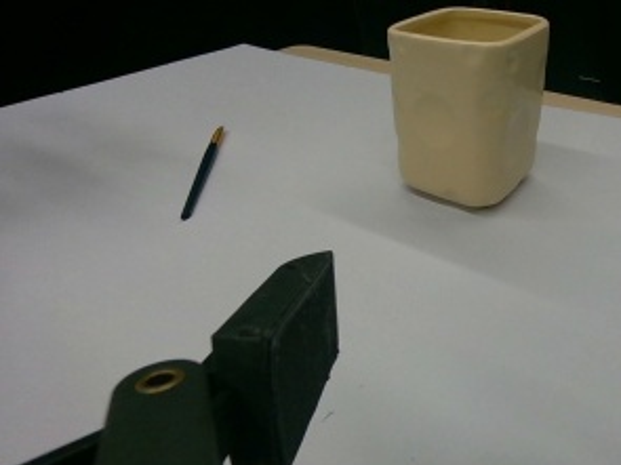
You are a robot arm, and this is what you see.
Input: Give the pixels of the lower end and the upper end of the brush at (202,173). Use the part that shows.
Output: (184,220) and (221,127)
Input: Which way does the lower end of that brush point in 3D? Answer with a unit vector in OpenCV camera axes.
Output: x=-0.02, y=0.60, z=-0.80
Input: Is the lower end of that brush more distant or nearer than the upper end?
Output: Nearer
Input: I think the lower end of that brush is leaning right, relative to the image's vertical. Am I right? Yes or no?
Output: No
